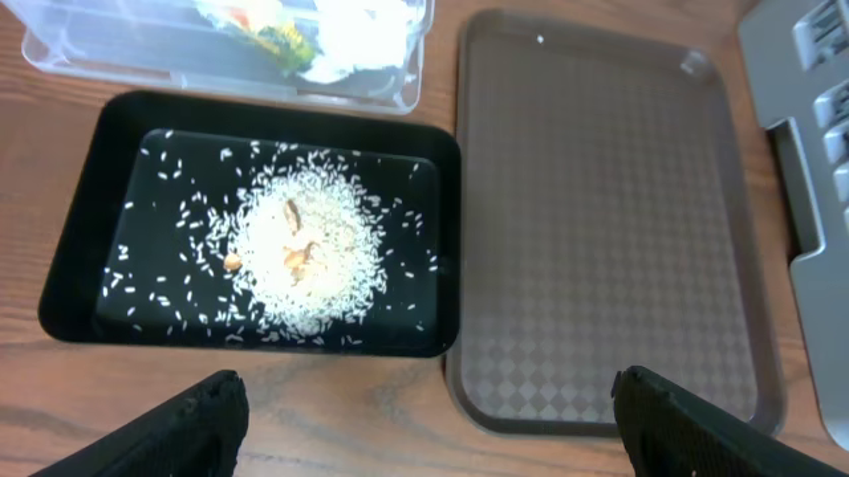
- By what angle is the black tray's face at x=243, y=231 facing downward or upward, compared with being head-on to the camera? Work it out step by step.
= Normal (right, down, forward): [0.17, -0.30, -0.94]
Result: Upward by 19°.
